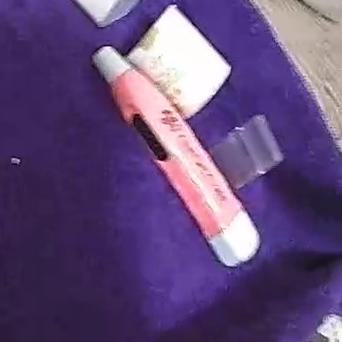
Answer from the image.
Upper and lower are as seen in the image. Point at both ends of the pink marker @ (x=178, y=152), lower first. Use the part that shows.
(x=247, y=261) and (x=100, y=49)
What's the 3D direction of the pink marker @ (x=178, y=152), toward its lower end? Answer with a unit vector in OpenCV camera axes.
x=0.60, y=0.79, z=0.08
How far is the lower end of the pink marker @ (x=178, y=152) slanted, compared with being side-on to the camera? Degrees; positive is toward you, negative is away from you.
-4
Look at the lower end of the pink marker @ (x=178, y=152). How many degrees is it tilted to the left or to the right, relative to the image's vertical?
35° to the right
